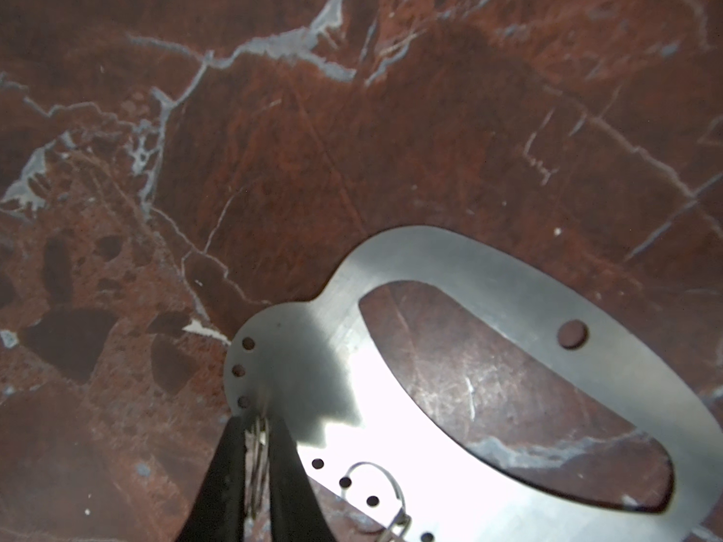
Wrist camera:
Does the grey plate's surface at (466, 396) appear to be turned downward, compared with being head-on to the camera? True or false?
true
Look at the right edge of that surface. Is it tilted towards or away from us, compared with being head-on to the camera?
away from us
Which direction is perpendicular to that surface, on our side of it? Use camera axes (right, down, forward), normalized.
x=0.22, y=0.21, z=-0.95
